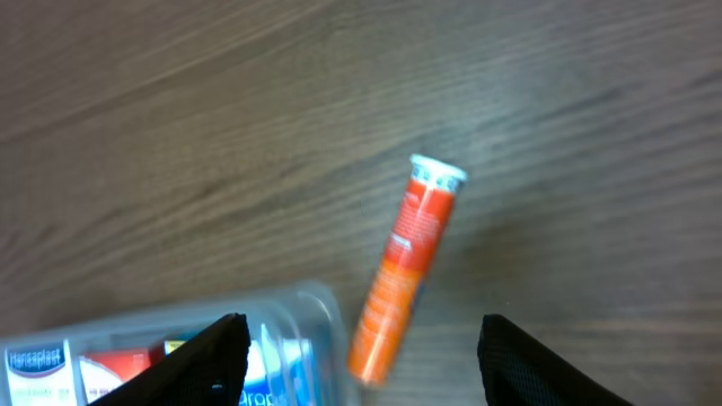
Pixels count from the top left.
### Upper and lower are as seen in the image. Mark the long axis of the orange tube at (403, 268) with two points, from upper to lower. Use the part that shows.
(442, 162) and (362, 382)

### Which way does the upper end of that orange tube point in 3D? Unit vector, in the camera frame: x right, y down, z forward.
[0.31, -0.94, -0.17]

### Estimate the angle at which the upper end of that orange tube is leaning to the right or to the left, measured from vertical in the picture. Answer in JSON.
{"direction": "right", "degrees": 20}

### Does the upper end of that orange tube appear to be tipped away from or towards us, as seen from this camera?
Towards

